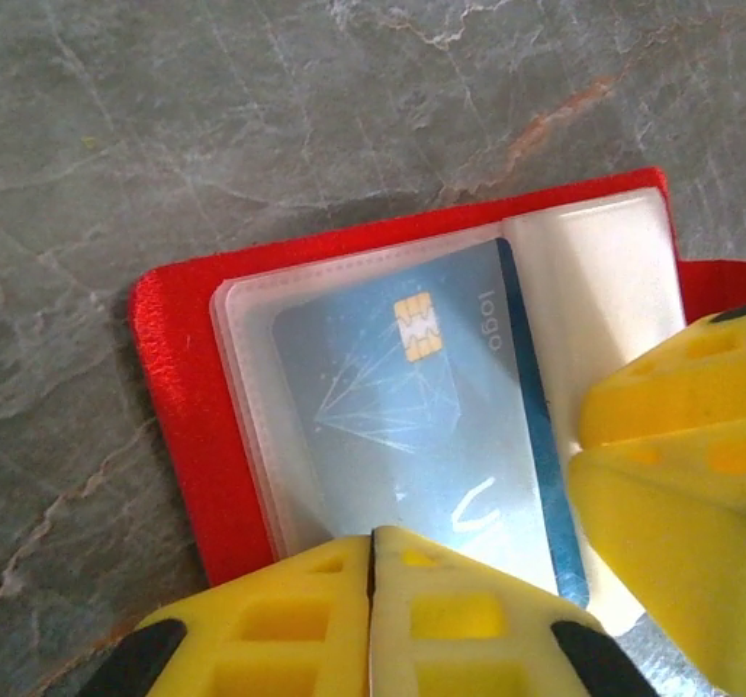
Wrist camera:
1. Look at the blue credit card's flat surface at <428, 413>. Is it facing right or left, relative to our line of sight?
Right.
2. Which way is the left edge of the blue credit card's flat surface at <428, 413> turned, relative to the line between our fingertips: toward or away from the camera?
Toward.
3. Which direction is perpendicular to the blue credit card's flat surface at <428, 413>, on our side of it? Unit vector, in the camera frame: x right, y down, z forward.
(0.55, 0.00, -0.84)
